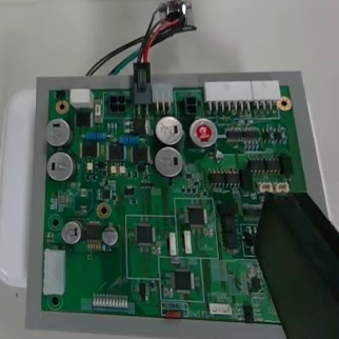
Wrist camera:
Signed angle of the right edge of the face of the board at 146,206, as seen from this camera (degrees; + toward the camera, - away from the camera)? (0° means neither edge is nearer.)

0

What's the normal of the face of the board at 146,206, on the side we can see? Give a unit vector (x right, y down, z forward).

[0.05, 0.01, -1.00]

